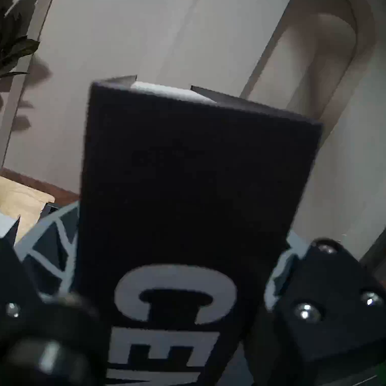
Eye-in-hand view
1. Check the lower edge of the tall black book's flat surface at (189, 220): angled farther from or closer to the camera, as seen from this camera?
farther from the camera
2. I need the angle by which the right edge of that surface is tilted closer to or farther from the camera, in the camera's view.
farther from the camera by 7°
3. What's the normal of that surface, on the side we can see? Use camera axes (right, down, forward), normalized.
(0.13, 0.36, -0.92)
